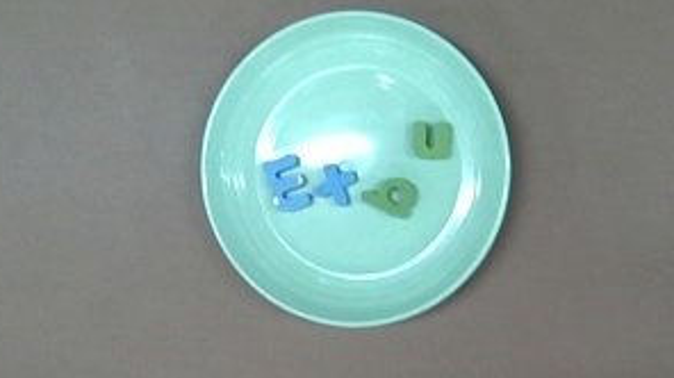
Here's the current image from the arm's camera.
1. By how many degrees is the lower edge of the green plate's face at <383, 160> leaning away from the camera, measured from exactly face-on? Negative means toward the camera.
-1
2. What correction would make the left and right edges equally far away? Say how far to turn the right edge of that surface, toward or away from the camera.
turn it away from the camera by 6°
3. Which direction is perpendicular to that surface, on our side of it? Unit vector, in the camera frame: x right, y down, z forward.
(-0.15, 0.01, -0.99)
